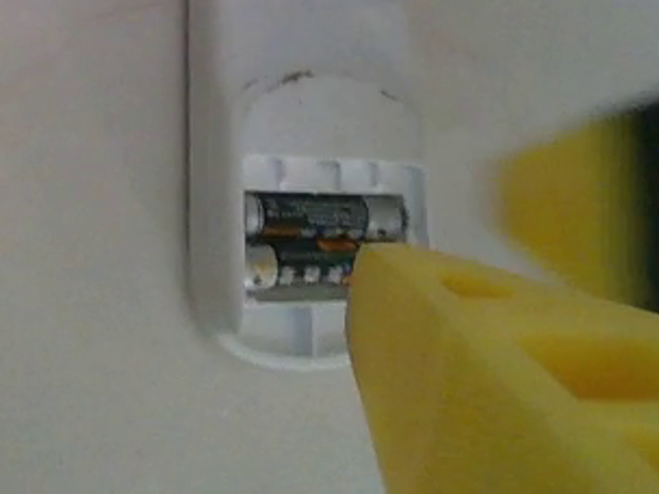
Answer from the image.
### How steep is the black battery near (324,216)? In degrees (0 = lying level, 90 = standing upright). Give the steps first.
Ends: right (406,219); left (245,214)
Axis, left to right (right, down, forward): (0.76, -0.02, 0.65)
Up: (0.65, 0.05, -0.76)
Result: 0°

